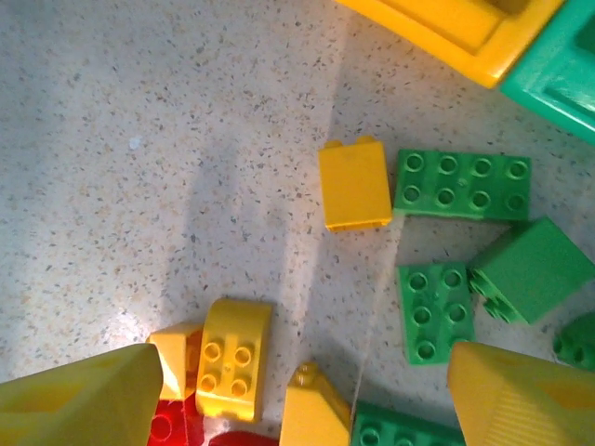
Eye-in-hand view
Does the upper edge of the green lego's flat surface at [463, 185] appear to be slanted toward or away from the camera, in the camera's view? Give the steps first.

Normal (right, down, forward): [-0.13, -0.11, -0.99]
Result: away

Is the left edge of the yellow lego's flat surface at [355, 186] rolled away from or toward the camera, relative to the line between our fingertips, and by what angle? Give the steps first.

Normal (right, down, forward): [-0.15, -0.11, -0.98]
Line between the fingertips: [1.00, -0.01, -0.01]
Result: away by 8 degrees

